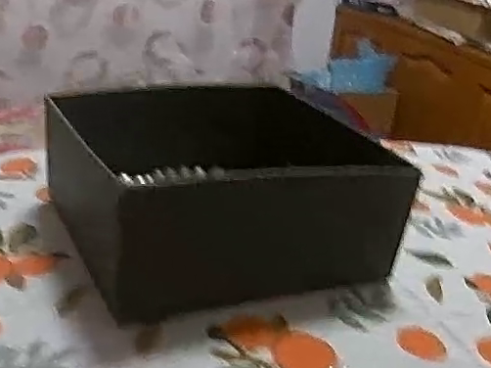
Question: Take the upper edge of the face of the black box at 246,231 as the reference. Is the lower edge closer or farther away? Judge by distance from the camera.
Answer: Farther away

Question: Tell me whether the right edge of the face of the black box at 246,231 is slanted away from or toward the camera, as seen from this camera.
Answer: Away

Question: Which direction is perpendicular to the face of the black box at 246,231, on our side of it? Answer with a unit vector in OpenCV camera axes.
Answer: [0.44, 0.42, -0.79]

